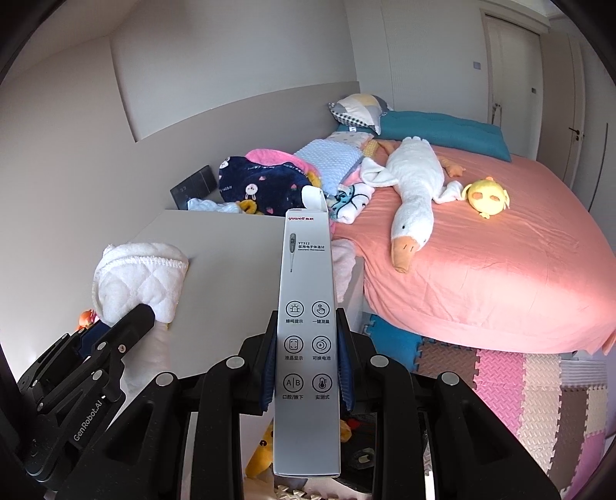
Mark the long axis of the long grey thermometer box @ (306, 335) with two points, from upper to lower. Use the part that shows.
(305, 190) and (308, 477)
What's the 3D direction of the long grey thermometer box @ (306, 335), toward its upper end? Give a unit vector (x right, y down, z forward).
x=-0.01, y=-0.83, z=0.56
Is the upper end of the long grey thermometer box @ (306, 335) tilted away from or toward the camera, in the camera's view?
Away from the camera
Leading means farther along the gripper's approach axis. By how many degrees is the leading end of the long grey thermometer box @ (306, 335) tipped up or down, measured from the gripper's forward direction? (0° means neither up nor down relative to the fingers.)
Up by 43 degrees
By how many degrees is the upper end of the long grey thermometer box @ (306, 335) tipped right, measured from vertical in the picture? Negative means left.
-1
